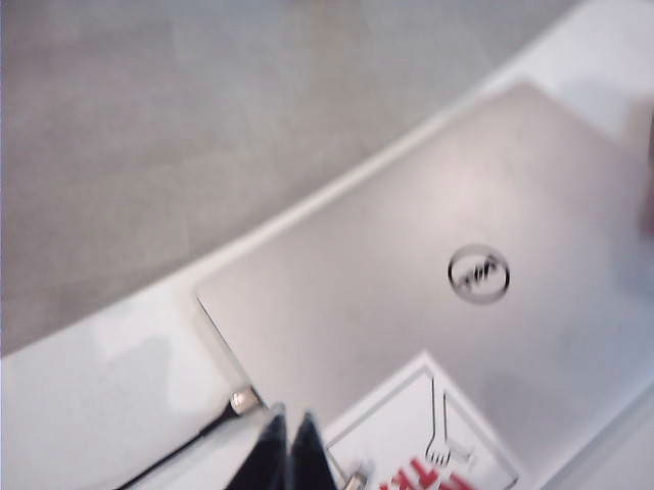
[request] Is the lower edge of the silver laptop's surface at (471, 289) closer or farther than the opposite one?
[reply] closer
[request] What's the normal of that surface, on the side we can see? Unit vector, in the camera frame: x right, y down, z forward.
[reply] [-0.08, -0.48, -0.87]
